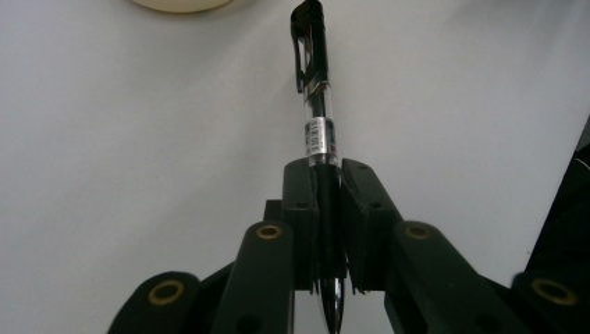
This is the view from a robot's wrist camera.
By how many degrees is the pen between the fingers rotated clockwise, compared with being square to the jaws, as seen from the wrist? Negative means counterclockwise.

-3

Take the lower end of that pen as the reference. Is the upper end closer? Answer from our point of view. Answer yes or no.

no

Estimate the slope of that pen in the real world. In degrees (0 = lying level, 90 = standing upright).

0 deg

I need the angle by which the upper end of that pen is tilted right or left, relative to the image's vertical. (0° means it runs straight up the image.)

5 deg left

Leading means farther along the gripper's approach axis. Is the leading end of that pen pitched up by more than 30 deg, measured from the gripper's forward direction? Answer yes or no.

yes

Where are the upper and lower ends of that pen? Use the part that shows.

(310, 0) and (337, 333)

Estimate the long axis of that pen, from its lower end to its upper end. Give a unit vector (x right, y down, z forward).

[-0.05, -0.95, 0.32]

